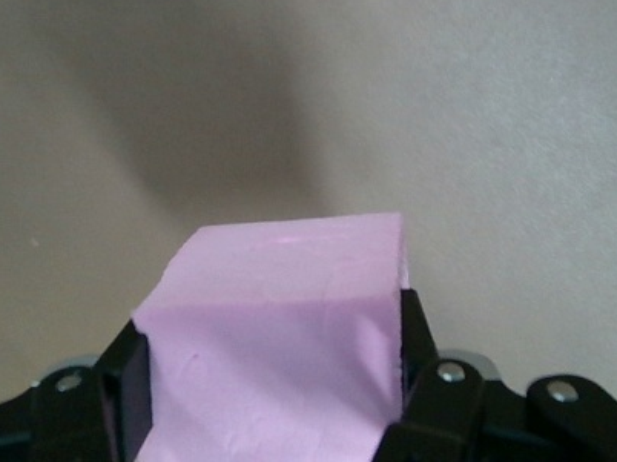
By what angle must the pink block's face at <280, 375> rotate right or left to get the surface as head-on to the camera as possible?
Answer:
Turn it right by 11°.
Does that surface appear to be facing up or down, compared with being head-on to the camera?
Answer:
Down.
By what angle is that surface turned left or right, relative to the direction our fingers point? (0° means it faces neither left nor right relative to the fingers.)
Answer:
Left by 7°.
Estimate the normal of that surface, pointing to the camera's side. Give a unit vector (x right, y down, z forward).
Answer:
(-0.13, 0.27, -0.95)
